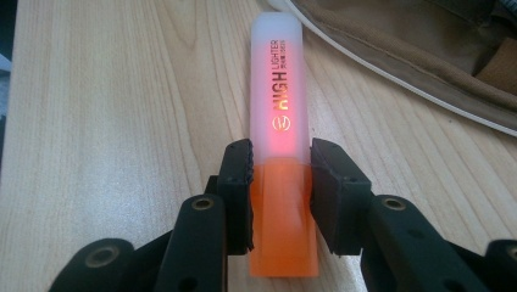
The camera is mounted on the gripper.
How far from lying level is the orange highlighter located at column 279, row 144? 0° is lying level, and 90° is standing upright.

2 deg

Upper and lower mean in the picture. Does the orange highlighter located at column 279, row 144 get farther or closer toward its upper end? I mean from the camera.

farther

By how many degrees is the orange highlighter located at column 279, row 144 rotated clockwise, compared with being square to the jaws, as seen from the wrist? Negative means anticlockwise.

0

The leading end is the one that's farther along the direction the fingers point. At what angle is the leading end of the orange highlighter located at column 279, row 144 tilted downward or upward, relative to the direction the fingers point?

49 deg upward

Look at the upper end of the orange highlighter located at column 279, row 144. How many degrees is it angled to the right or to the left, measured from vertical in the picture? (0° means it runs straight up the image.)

2 deg to the left

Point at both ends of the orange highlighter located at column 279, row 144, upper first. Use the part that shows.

column 274, row 11 and column 283, row 276

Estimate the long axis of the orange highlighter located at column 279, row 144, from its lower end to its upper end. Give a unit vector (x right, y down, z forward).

(0.00, -0.92, 0.40)

